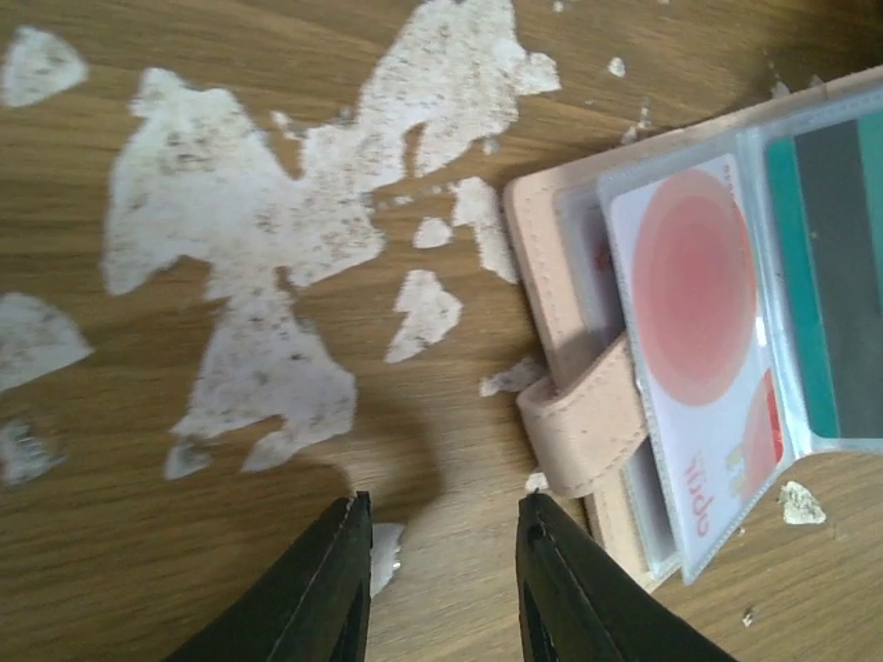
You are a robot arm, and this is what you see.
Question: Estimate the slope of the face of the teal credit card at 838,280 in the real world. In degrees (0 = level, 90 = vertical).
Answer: 75 degrees

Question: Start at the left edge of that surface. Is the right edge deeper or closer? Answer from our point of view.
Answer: closer

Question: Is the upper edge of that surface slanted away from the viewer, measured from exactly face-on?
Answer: nope

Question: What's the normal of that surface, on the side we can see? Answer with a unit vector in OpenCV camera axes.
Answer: x=-0.66, y=0.38, z=-0.65

